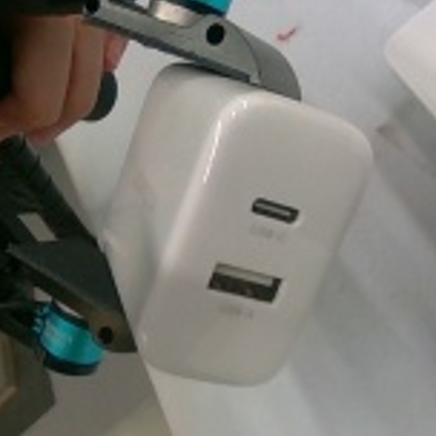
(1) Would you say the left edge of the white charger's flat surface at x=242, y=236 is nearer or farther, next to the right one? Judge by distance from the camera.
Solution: nearer
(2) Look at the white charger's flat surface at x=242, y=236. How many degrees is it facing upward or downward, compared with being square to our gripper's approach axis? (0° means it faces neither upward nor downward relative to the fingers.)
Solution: 3° downward
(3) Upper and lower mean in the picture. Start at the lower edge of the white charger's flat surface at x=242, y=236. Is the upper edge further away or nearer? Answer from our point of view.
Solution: nearer
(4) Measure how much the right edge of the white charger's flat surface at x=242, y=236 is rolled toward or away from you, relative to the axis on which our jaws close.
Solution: 5° away from me
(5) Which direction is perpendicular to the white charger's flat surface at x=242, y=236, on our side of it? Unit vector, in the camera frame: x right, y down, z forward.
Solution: [0.17, 0.31, -0.94]
